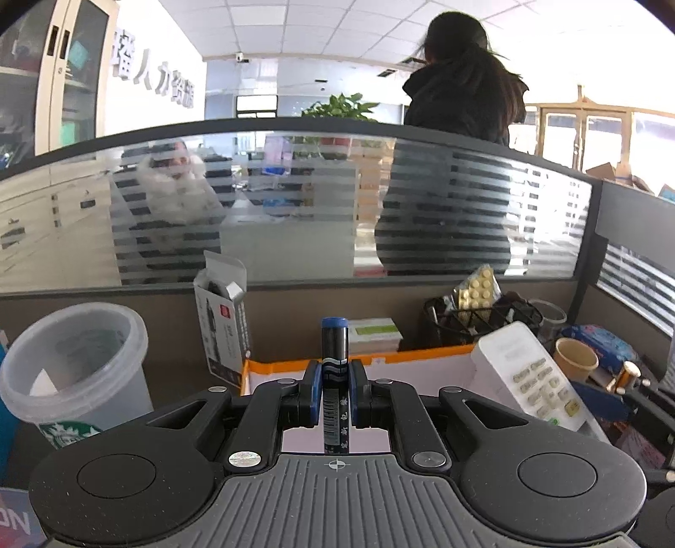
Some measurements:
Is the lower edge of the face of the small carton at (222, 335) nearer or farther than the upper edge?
Farther.
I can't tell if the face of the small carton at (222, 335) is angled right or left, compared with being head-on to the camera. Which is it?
Left.
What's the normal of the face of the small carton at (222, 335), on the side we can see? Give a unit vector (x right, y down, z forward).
(-0.45, 0.35, -0.82)
